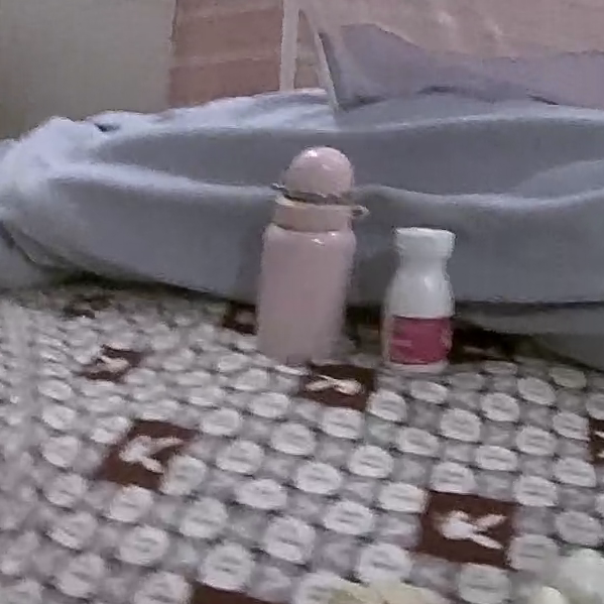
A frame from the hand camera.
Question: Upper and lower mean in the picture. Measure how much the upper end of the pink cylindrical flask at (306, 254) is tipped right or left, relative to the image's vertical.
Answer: right by 7°

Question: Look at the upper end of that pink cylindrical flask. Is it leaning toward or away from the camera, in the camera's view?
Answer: toward the camera

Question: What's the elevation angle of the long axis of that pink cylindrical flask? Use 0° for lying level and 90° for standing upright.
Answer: 86°

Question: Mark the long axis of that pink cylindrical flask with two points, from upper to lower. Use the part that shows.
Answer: (322, 146) and (296, 363)

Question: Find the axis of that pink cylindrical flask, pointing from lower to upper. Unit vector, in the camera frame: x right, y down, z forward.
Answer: (0.06, -0.97, -0.23)

